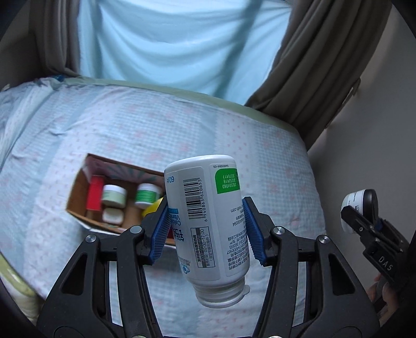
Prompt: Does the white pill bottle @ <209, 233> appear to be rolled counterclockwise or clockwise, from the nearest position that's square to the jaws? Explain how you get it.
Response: Ends: upper <197, 156>; lower <222, 307>
Axis, lower to upper (right, down, forward): (-0.15, -0.98, 0.10)
Fingers: (-0.01, -0.31, 0.95)
Result: Counterclockwise

